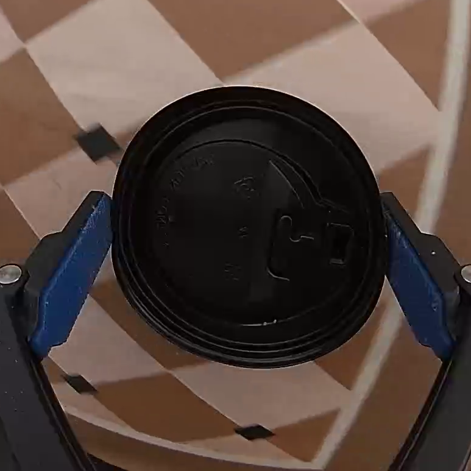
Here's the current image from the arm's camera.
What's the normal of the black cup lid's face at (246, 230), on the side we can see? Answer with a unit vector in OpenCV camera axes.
x=-0.11, y=0.26, z=-0.96

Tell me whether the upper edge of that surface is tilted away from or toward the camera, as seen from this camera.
Toward

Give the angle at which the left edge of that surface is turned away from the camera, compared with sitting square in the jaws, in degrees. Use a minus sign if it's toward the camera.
5

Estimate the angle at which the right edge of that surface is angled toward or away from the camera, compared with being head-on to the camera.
Toward by 5°

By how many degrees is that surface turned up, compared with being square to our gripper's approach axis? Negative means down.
20

